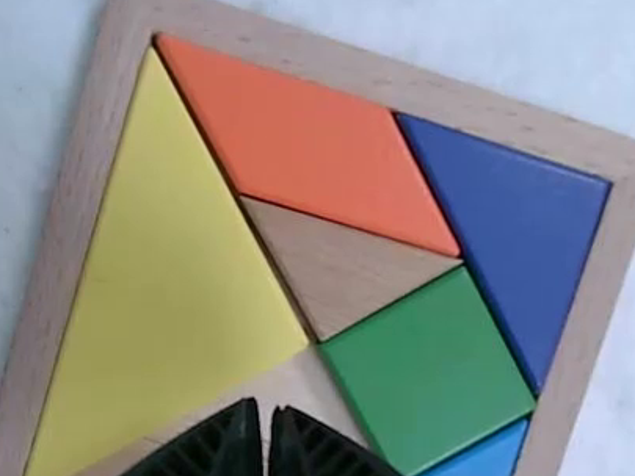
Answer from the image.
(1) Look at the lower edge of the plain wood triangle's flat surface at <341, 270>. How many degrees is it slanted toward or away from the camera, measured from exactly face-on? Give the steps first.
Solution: Normal (right, down, forward): (0.07, -0.09, -0.99)
Result: toward by 3 degrees
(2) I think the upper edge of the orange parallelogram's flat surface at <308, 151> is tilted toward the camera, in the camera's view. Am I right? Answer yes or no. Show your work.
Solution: Normal (right, down, forward): (0.07, -0.08, -0.99)
Result: no
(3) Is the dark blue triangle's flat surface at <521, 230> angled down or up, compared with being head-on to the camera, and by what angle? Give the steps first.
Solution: Normal (right, down, forward): (0.10, -0.09, -0.99)
Result: up by 6 degrees
